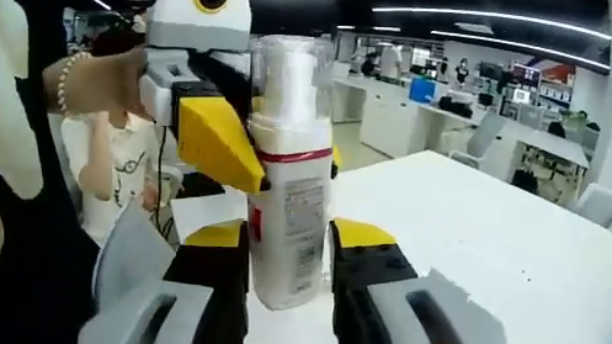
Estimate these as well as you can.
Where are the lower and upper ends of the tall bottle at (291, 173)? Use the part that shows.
(287, 309) and (294, 36)
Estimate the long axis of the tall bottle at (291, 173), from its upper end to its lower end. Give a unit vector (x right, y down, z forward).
[-0.03, 0.94, 0.34]
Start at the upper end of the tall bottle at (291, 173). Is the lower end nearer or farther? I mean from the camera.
Farther.
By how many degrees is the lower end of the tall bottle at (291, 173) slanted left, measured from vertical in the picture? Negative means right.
1
